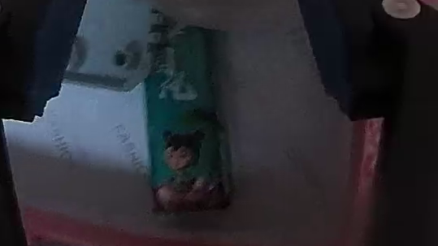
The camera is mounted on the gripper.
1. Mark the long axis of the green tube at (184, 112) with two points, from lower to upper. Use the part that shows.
(190, 212) and (178, 11)
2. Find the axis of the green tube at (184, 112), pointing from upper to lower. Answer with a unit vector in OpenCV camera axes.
x=0.07, y=1.00, z=0.04
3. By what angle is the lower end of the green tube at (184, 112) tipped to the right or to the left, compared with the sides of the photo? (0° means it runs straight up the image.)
3° right.
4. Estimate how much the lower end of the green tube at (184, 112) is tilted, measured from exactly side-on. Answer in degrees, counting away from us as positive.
1
